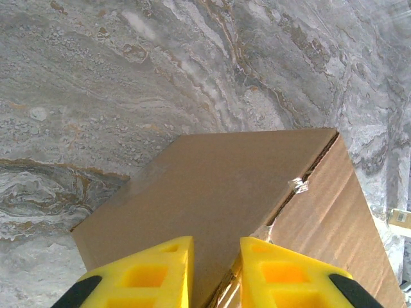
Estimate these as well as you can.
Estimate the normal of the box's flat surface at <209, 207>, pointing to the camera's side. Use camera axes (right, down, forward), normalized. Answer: [-0.51, -0.78, -0.36]
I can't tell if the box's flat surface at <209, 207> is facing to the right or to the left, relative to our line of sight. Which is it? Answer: to the left
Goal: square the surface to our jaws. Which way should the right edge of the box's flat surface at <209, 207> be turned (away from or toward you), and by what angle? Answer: turn it 30 deg away from me
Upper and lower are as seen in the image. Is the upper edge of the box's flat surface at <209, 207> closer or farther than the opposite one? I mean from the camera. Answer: farther
